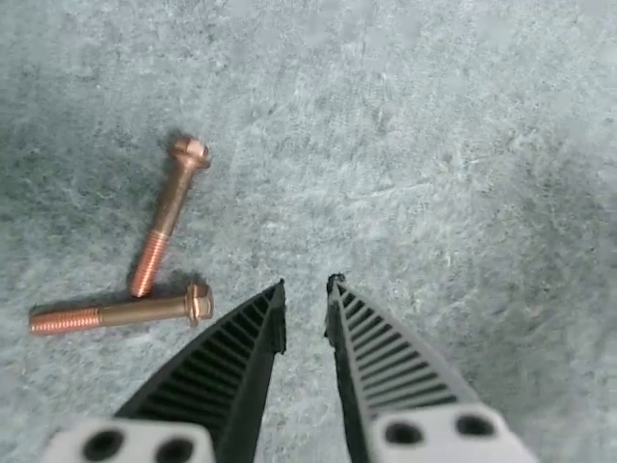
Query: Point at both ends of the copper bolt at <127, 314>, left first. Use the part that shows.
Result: <29, 326> and <213, 303>
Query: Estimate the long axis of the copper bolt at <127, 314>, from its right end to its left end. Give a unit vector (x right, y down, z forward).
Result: [-0.99, 0.10, -0.13]
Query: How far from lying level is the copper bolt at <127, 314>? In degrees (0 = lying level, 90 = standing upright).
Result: 5°
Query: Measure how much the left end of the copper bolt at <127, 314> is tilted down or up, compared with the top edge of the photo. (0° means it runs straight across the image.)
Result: down by 7°
